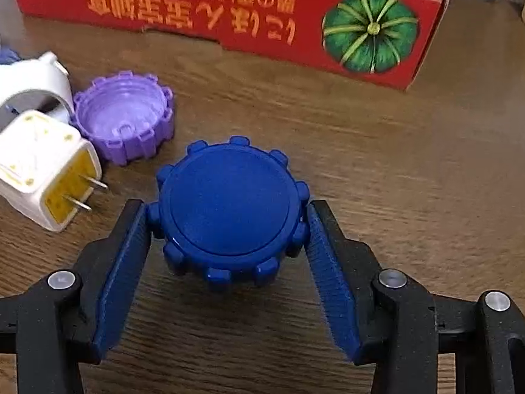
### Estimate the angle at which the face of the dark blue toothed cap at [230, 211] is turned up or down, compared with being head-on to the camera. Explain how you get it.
Normal (right, down, forward): [0.10, -0.45, -0.89]
Result: Up by 24°

